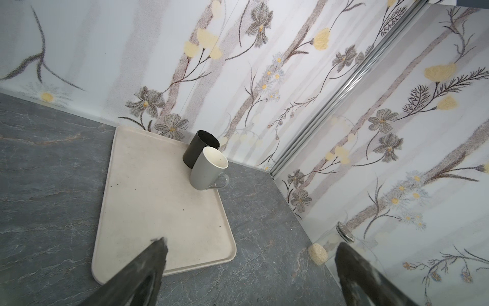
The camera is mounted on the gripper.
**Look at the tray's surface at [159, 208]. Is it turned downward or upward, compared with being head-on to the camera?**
up

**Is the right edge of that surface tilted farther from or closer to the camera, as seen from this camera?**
farther

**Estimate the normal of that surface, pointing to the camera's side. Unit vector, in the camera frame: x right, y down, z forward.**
(0.59, -0.72, -0.36)

